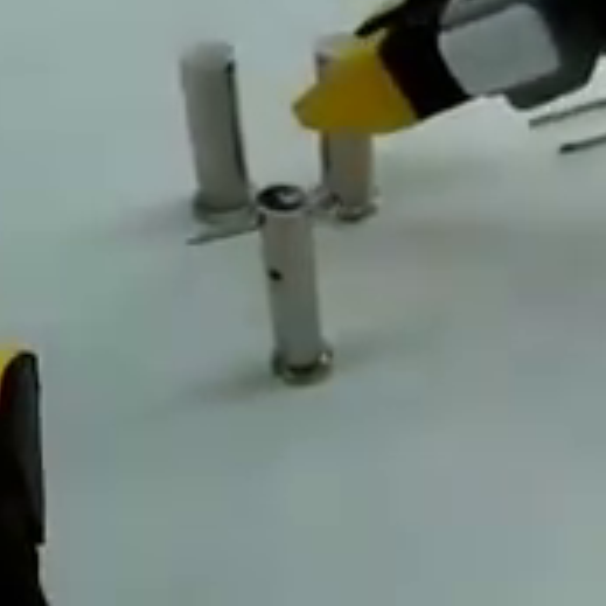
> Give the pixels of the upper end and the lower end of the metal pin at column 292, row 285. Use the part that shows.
column 282, row 186 and column 304, row 383
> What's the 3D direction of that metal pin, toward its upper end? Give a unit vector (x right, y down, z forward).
[-0.06, -0.69, -0.72]
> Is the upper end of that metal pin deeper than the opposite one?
no
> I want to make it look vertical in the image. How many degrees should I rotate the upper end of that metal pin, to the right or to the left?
turn it 6 degrees right
